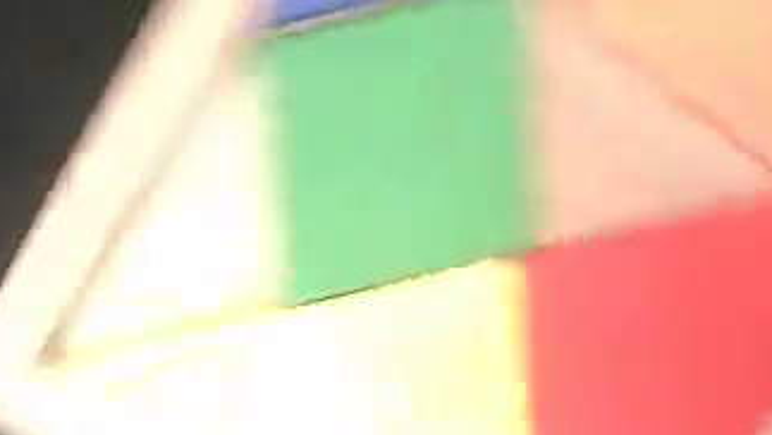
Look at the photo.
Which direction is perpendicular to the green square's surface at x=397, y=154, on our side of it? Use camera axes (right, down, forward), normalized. x=0.20, y=0.13, z=-0.97
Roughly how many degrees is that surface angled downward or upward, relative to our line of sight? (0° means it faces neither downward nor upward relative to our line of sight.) 5 degrees down
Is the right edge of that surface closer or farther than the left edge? farther
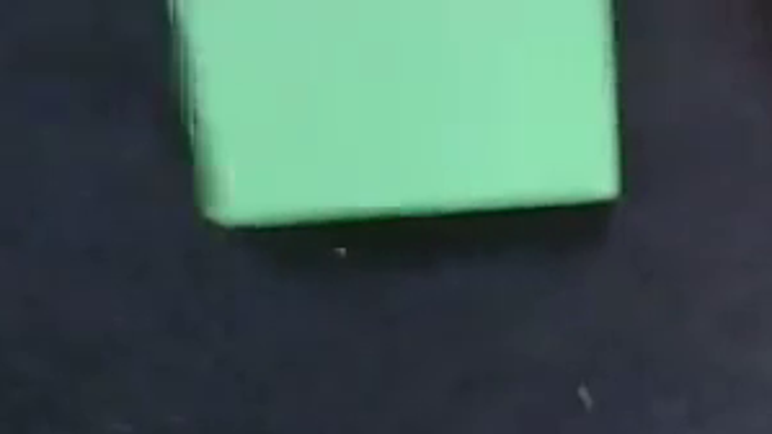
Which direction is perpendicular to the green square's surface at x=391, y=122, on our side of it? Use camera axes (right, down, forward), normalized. x=-0.11, y=0.09, z=-0.99
